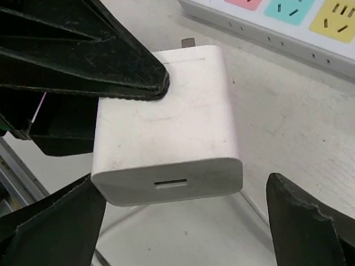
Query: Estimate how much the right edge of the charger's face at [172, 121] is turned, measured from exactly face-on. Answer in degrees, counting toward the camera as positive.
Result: 14
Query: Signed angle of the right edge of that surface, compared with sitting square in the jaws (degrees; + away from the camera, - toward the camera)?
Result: -8
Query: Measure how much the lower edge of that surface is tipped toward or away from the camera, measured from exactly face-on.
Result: 33° toward
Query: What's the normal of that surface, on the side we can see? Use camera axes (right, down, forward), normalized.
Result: x=-0.19, y=-0.51, z=-0.84
